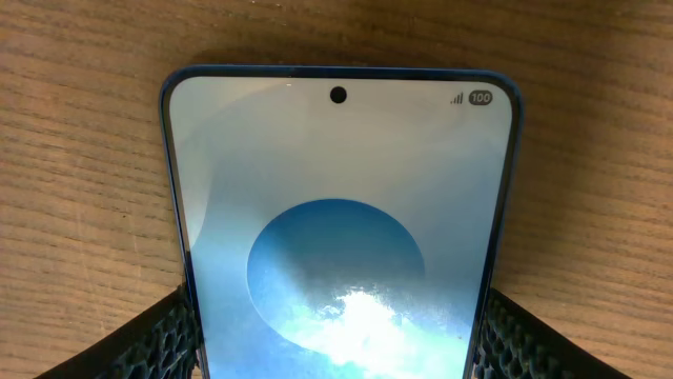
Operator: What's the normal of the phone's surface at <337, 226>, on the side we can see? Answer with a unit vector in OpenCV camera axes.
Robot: [-0.03, 0.36, -0.93]
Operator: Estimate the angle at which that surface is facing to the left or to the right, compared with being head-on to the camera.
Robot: 2 degrees to the left
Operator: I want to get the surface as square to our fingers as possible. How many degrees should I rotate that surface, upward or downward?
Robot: turn it 5 degrees downward
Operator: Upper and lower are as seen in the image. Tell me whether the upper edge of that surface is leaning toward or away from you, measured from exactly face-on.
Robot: toward me
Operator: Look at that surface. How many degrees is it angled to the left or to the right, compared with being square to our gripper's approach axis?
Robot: 1 degree to the left
